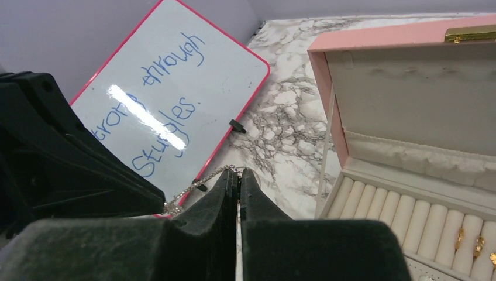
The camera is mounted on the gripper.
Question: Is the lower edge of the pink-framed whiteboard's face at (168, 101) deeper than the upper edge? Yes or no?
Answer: No.

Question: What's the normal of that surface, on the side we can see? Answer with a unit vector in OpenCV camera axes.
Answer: x=0.20, y=-0.13, z=-0.97

